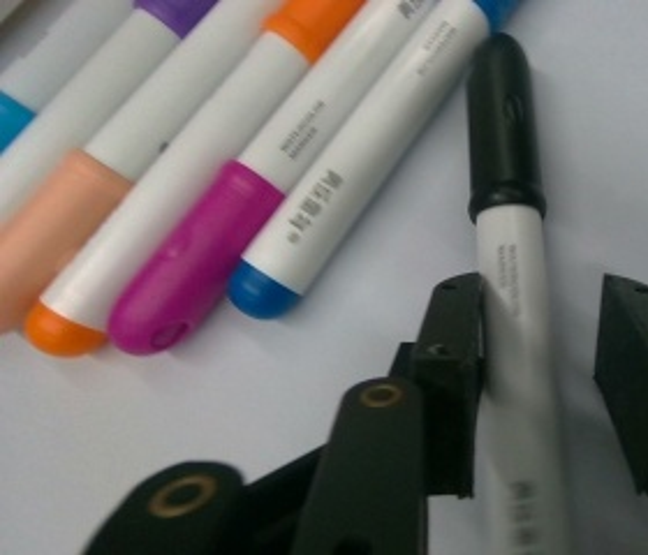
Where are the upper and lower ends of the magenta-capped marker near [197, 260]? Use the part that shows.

[257, 174] and [132, 354]

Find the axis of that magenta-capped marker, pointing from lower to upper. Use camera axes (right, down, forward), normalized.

x=0.52, y=-0.85, z=-0.01

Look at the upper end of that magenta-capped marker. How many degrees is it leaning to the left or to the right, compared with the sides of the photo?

35 degrees right.

